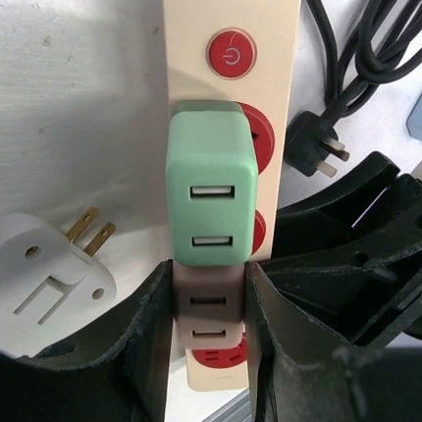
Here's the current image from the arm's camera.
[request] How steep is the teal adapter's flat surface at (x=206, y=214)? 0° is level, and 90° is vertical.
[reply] 39°
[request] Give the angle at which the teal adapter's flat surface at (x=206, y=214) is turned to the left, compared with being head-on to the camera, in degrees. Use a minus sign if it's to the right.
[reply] -2
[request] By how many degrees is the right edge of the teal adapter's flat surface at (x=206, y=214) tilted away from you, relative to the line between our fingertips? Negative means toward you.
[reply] 4
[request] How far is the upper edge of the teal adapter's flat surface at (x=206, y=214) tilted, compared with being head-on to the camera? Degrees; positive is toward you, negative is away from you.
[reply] 36
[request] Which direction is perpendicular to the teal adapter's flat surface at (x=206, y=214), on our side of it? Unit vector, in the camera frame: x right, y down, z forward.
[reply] [0.04, 0.58, -0.81]
